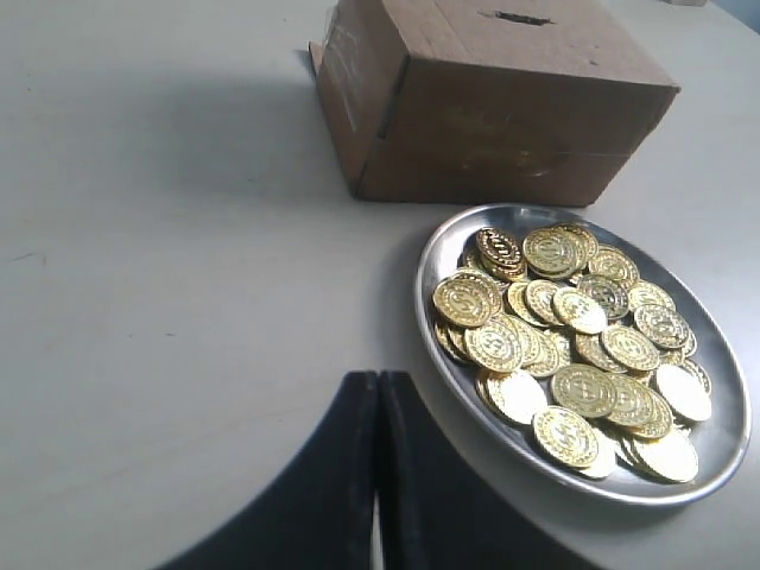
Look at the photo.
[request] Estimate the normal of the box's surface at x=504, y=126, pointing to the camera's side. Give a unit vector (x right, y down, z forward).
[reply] (0.25, 0.77, -0.58)
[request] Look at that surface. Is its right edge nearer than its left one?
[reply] Nope
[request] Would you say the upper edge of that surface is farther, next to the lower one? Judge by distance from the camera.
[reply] Nope
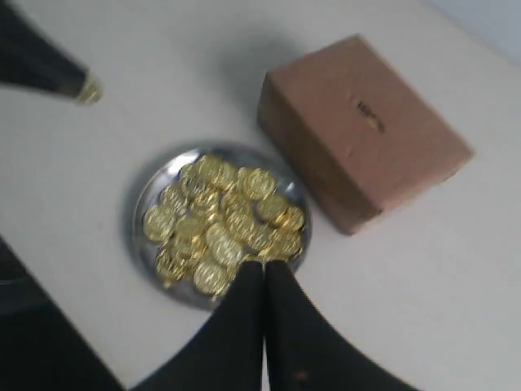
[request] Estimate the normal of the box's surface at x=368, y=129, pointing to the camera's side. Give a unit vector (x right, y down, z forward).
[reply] (0.08, -0.42, -0.90)
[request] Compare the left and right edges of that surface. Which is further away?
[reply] The right edge
